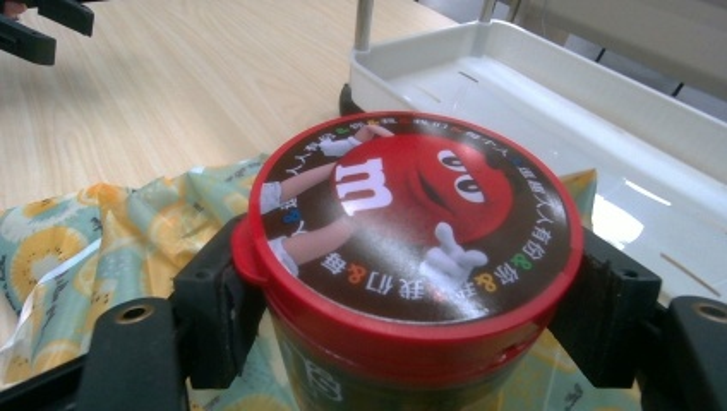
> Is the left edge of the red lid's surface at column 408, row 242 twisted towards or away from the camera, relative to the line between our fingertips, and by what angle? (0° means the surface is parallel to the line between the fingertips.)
2 degrees towards.
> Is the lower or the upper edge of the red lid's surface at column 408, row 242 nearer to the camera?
Lower.
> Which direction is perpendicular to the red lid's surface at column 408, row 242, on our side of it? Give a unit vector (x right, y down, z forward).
(0.05, -0.70, -0.71)
